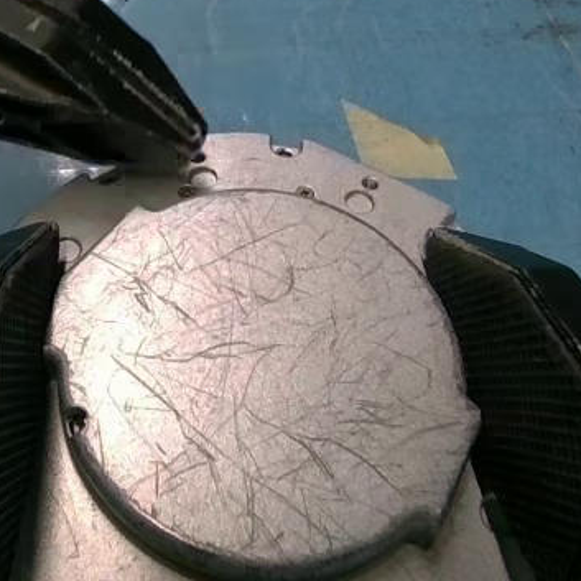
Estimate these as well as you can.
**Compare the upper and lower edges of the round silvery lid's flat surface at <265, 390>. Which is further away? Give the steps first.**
Normal (right, down, forward): (0.13, -0.58, -0.81)
Result: Upper.

